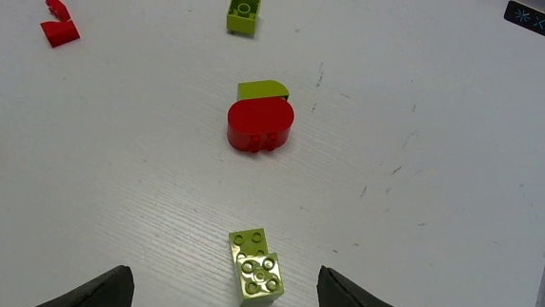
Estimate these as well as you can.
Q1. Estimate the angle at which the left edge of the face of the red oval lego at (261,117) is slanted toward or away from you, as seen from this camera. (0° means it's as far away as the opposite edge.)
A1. 8° toward

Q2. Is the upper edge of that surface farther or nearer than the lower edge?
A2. Farther

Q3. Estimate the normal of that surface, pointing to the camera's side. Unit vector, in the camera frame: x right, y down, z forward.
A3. [0.14, -0.44, -0.89]

